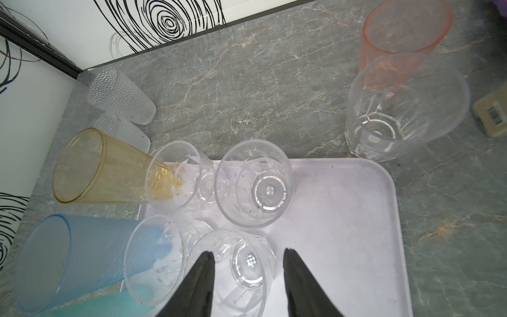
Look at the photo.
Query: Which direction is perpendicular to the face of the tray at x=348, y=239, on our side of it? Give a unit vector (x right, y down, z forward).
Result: (-0.32, -0.29, -0.90)
